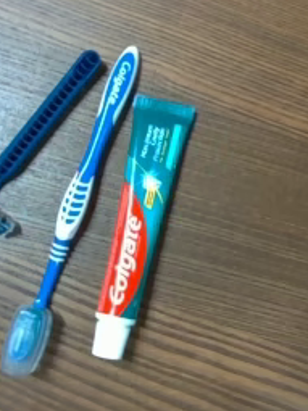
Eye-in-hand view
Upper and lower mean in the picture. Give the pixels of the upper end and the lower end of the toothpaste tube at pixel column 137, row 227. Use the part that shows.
column 166, row 99 and column 108, row 358
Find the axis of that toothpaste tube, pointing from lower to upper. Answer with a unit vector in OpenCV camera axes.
(0.21, -0.96, 0.17)
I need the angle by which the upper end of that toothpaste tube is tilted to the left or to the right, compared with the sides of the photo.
13 deg right
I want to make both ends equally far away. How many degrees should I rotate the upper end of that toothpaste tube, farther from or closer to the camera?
turn it 8 deg closer to the camera
